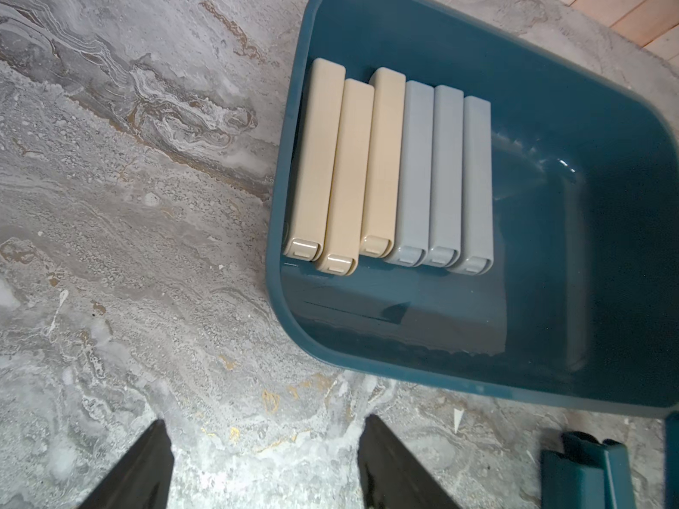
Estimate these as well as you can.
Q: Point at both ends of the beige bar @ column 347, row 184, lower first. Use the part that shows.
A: column 337, row 274 and column 358, row 78
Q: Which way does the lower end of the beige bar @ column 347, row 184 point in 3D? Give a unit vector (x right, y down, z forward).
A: [-0.11, 0.96, -0.24]
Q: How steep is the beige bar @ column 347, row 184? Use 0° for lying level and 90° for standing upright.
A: 1°
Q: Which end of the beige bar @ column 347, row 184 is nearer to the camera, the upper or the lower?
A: Lower
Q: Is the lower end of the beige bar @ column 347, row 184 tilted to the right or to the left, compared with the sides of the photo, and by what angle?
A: Left by 6°
